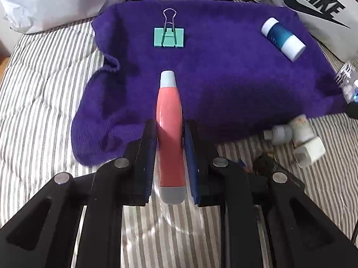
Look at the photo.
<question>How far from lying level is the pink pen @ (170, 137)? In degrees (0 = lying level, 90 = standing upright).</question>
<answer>9°</answer>
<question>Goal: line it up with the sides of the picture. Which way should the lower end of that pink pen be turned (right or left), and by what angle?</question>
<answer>Turn it left by 1°</answer>
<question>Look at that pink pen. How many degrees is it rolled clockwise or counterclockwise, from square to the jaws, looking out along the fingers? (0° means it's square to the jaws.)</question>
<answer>Counterclockwise by 1°</answer>
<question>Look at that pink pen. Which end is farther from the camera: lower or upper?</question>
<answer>Upper</answer>
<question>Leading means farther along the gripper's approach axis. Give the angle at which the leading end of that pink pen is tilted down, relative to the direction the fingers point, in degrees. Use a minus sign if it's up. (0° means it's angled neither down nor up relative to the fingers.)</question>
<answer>-47</answer>
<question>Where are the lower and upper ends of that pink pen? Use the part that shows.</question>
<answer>(171, 204) and (169, 70)</answer>
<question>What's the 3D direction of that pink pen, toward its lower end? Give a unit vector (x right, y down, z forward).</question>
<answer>[0.03, 0.98, -0.19]</answer>
